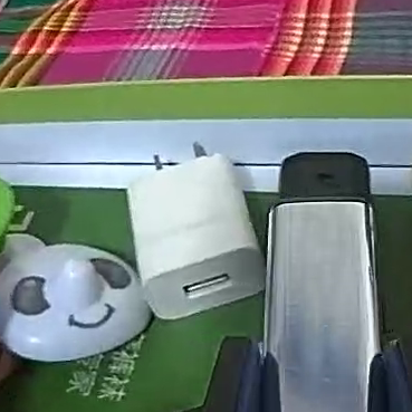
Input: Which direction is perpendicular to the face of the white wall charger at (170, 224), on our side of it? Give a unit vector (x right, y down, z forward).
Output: x=-0.28, y=-0.66, z=-0.70
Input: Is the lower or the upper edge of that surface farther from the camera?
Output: The upper edge.
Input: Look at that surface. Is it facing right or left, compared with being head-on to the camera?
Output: Left.
